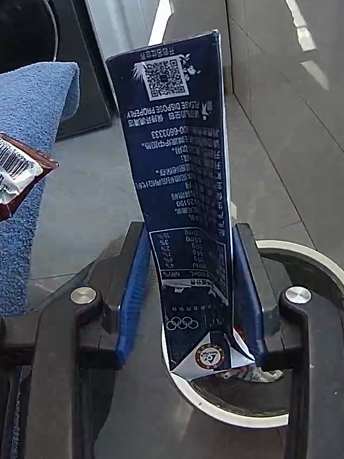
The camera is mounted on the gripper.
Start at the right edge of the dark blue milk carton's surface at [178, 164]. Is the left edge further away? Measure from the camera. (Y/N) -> Y
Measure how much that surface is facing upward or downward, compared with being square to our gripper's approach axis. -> 0°
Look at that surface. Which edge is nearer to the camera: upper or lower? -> upper
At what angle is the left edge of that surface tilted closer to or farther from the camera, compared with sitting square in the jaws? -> 8° farther
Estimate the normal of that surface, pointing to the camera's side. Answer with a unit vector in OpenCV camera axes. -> (-0.18, 0.47, -0.86)
